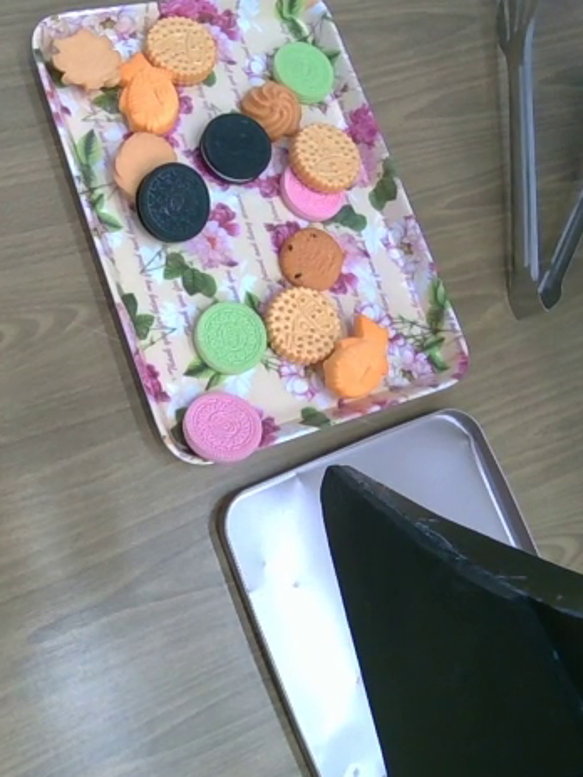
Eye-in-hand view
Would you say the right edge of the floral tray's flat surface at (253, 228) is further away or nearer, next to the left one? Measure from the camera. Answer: further away
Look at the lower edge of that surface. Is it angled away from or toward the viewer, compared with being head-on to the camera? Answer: toward
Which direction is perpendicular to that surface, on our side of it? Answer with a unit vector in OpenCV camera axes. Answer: [0.42, -0.23, -0.88]
